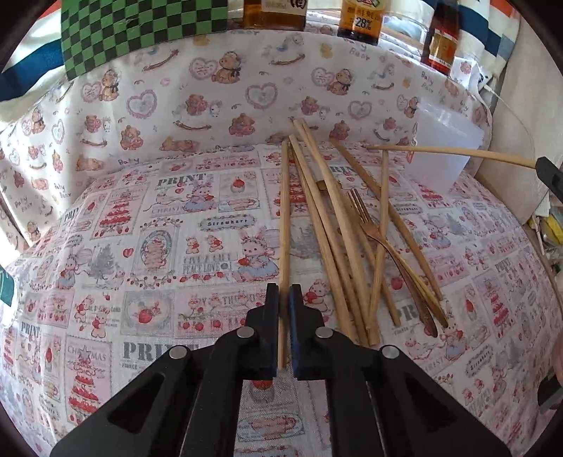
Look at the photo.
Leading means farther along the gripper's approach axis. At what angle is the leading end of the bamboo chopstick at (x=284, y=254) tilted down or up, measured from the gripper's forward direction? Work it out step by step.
Ends: upper (x=285, y=140); lower (x=282, y=368)
Axis, lower to upper (right, down, forward): (0.02, -0.76, 0.65)
Fingers: (-0.02, -0.24, 0.97)
Result: Up by 36°

